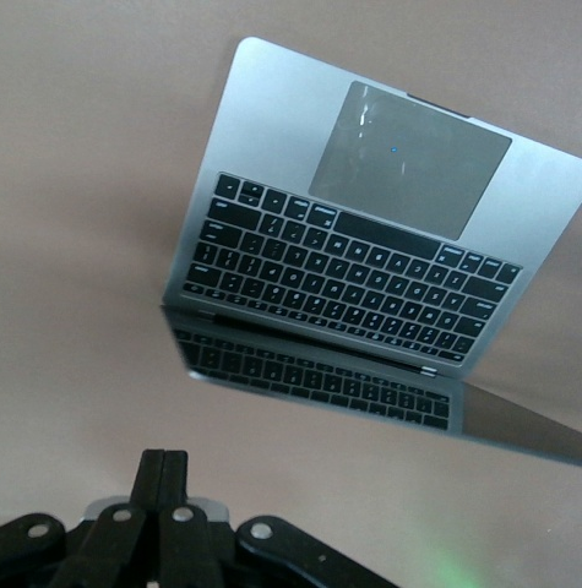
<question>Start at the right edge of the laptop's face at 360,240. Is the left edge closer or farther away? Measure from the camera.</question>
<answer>Closer</answer>
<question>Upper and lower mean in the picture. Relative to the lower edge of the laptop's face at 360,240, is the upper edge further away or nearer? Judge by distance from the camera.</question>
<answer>Nearer</answer>
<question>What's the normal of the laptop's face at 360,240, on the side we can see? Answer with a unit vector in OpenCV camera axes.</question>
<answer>[0.24, 0.42, -0.88]</answer>
